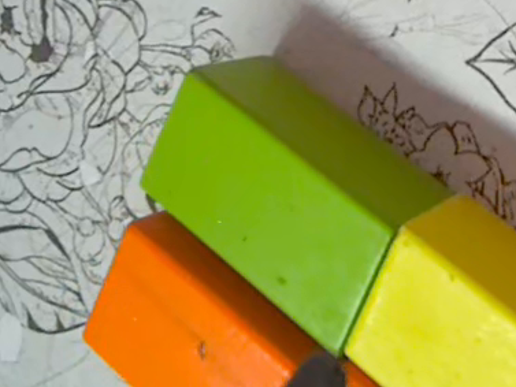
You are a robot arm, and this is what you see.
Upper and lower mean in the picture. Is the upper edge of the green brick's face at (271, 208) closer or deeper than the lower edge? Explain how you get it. Normal (right, down, forward): (-0.60, 0.19, -0.78)
Result: Closer
